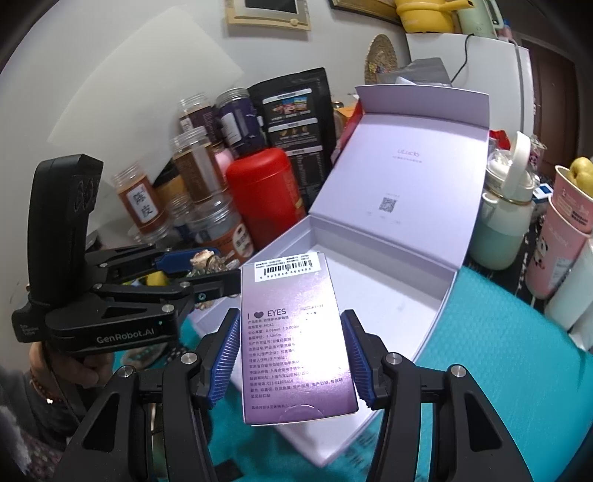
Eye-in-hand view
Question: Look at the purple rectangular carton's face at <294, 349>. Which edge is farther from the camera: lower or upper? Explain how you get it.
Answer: Normal (right, down, forward): [-0.08, -0.66, -0.75]
Result: upper

